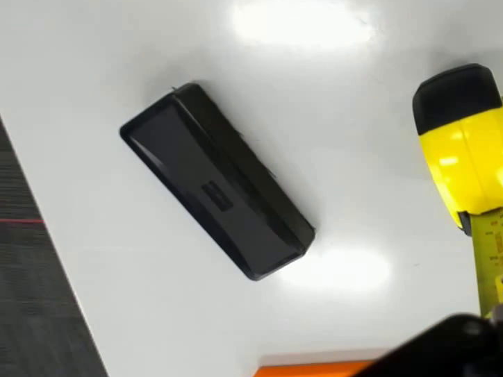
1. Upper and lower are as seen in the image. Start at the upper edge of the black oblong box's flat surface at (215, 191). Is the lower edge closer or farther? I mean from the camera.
farther
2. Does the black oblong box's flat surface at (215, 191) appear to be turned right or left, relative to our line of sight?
left
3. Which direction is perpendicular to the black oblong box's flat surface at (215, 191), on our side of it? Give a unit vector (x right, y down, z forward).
(-0.32, 0.38, -0.87)
